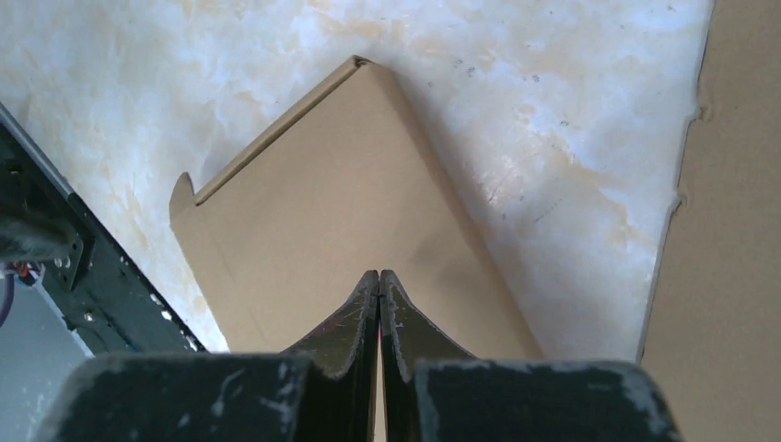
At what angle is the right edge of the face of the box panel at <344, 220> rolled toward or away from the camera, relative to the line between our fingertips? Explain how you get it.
Normal (right, down, forward): x=-0.40, y=0.18, z=-0.90
Line between the fingertips: x=1.00, y=0.01, z=0.01
Result: 24 degrees toward
